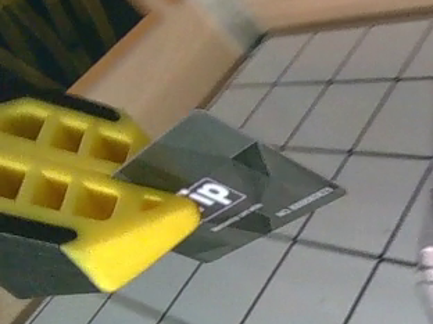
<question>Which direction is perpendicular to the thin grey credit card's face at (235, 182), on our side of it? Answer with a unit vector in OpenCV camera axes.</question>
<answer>[-0.17, 0.80, -0.58]</answer>
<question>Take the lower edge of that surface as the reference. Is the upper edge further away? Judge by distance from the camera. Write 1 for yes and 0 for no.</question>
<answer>0</answer>
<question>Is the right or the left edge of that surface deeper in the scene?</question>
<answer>the left edge</answer>
